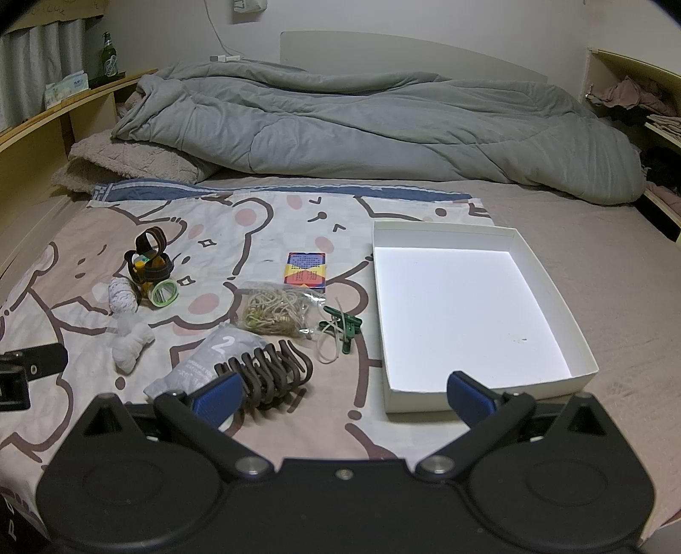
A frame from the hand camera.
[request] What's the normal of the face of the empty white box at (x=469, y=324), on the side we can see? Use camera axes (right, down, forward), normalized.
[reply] [0.00, -0.76, -0.64]
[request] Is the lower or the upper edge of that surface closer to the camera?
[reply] The lower edge.
